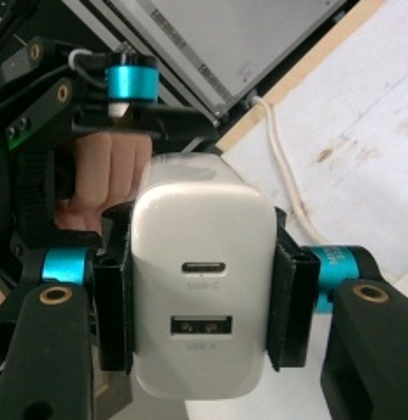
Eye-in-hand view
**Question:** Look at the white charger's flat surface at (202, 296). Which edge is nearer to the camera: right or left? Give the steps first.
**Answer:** Normal (right, down, forward): x=0.15, y=0.23, z=-0.96
Result: left

